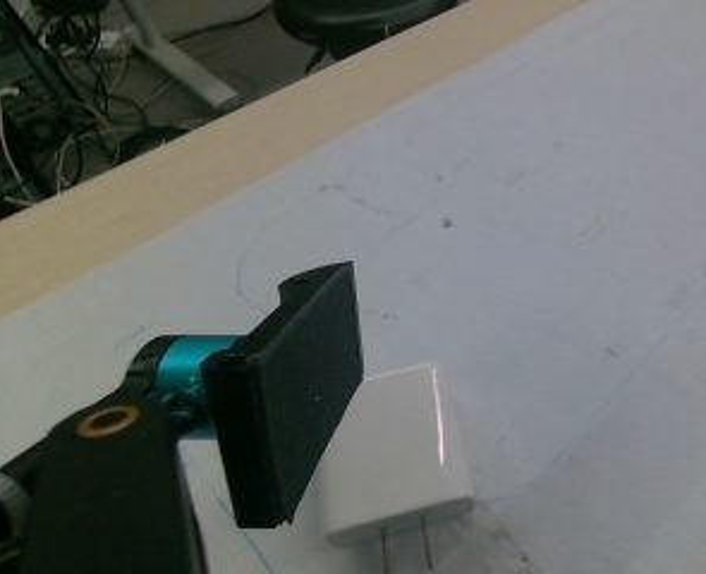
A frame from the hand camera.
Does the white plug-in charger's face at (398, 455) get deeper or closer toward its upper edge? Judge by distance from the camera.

Deeper.

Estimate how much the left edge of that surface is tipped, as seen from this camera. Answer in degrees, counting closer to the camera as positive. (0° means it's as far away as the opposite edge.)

-8

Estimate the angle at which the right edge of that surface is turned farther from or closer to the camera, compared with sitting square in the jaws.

Farther by 2°.

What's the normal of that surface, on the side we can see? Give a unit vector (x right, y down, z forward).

(-0.18, -0.62, -0.77)

